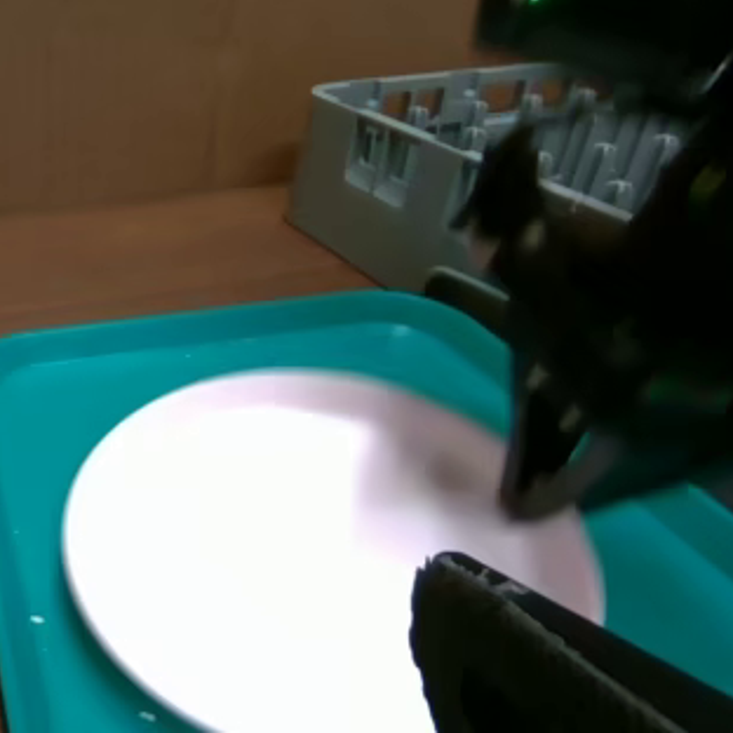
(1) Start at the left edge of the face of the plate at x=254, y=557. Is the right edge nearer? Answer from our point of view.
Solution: no
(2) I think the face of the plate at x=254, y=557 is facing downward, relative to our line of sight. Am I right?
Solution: no
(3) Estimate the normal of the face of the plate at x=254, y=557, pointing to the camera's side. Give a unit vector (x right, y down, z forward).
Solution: (0.17, -0.82, -0.54)
